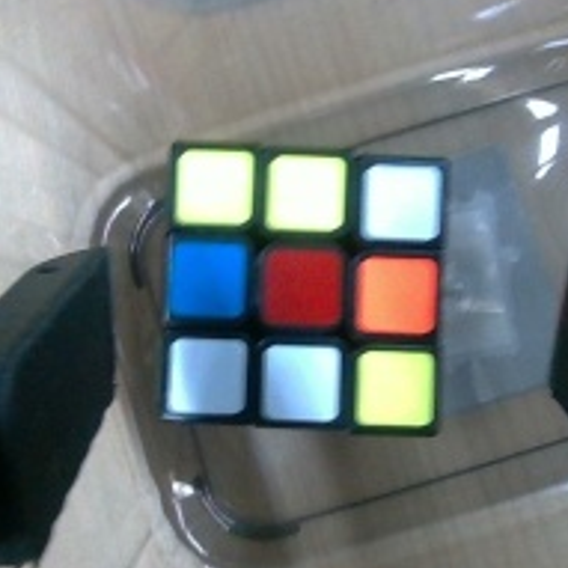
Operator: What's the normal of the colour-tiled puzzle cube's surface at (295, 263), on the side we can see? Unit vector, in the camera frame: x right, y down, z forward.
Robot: [0.01, -0.02, -1.00]
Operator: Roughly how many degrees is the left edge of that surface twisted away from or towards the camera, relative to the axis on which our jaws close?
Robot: 1 degree away from the camera
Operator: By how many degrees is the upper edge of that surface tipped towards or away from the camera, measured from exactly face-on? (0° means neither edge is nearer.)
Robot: 3 degrees away from the camera
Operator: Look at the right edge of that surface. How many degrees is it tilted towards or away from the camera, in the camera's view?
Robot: 2 degrees away from the camera
